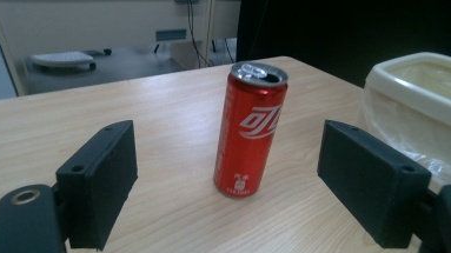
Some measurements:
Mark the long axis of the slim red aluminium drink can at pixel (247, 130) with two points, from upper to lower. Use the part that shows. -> (260, 62) and (234, 197)
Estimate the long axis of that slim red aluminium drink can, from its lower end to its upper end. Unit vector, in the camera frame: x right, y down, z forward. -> [0.12, -0.85, -0.52]
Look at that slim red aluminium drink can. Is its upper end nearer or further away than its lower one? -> Nearer
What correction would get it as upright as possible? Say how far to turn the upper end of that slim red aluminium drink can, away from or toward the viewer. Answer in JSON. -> {"turn": "toward", "degrees": 3}
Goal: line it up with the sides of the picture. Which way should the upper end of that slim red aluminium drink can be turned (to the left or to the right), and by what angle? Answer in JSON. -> {"turn": "left", "degrees": 11}
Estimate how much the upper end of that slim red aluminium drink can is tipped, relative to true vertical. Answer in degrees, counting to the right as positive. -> -2
